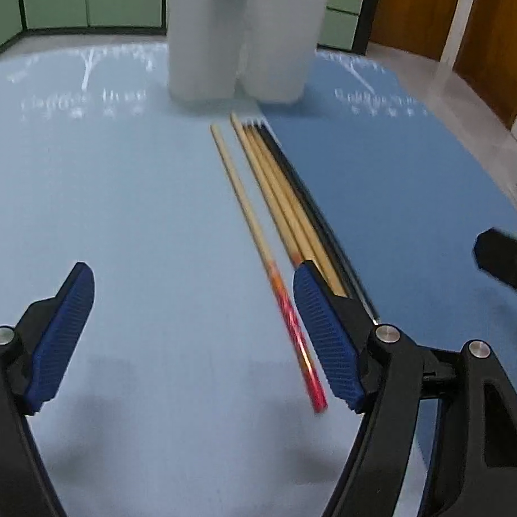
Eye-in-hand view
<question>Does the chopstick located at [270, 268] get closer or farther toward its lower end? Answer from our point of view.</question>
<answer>Closer</answer>
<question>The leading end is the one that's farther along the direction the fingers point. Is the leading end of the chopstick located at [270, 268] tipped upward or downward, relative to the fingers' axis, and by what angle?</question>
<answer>27° upward</answer>
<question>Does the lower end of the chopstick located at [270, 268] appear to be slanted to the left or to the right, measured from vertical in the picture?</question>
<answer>To the right</answer>
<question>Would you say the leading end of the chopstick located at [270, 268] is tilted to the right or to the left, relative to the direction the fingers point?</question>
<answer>To the left</answer>
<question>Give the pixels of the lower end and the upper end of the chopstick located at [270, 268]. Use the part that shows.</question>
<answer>[323, 411] and [211, 125]</answer>
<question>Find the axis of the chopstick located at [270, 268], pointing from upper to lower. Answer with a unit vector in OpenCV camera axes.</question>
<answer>[0.31, 0.81, -0.50]</answer>
